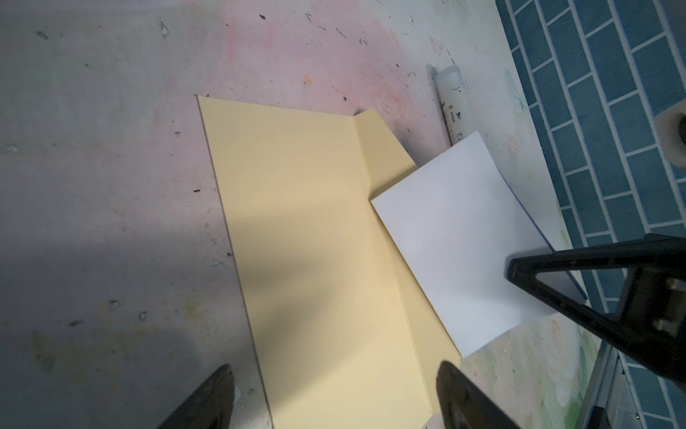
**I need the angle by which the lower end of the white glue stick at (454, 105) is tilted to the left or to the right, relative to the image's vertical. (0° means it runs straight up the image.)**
14 degrees to the right.

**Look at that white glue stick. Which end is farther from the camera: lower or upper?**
The upper end.

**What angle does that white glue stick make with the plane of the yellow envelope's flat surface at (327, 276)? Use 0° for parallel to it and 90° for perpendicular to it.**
0 degrees.

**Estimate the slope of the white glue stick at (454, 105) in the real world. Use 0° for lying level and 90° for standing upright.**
0 degrees.

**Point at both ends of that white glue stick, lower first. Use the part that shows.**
(463, 140) and (445, 68)

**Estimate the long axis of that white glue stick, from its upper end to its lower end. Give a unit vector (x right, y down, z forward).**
x=0.21, y=0.96, z=-0.16

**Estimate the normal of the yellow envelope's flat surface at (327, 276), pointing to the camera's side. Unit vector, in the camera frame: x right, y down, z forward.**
x=0.57, y=-0.26, z=-0.78

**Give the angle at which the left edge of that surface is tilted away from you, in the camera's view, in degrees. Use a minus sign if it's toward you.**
-31

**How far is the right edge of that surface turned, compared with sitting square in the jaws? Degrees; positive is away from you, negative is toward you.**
32

